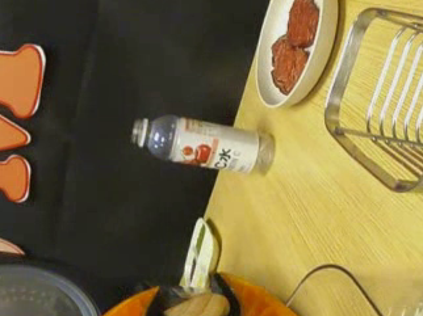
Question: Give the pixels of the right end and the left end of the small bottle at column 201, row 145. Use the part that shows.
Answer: column 271, row 158 and column 131, row 130

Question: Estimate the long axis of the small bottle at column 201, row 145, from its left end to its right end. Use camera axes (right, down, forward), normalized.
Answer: [0.92, 0.20, 0.32]

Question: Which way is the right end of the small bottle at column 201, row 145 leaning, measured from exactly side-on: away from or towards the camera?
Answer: away

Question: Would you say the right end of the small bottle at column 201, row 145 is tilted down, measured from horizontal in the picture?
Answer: yes

